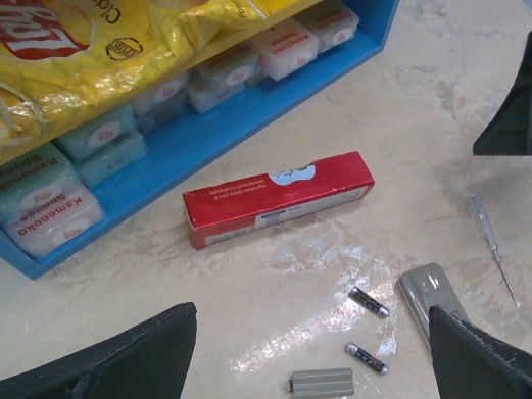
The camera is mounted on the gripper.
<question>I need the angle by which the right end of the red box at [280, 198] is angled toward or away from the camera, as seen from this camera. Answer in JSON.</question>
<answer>{"direction": "away", "degrees": 15}</answer>
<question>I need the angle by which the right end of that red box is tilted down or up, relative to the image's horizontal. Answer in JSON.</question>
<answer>{"direction": "up", "degrees": 16}</answer>
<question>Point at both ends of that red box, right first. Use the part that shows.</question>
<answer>[371, 173] and [185, 225]</answer>
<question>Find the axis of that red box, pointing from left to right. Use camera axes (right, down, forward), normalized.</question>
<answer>(0.94, -0.27, 0.22)</answer>
